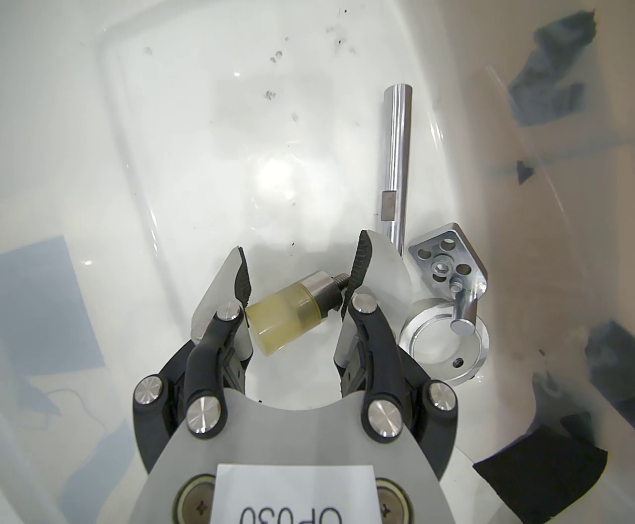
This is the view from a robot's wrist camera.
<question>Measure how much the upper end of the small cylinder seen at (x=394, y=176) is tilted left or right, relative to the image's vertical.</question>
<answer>1° right</answer>
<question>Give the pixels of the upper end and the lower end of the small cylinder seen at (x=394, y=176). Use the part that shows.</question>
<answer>(x=395, y=84) and (x=391, y=254)</answer>
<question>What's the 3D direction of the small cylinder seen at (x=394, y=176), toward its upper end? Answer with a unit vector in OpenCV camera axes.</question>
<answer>[0.00, -0.99, -0.16]</answer>
